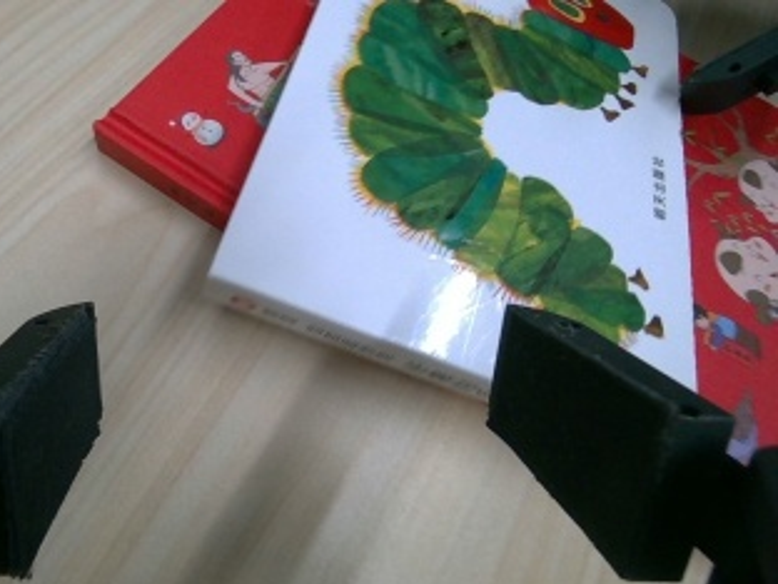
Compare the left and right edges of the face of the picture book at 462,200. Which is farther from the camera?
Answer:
the right edge
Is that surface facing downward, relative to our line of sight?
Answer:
no
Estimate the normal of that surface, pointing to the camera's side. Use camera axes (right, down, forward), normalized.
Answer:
(0.36, -0.38, -0.85)
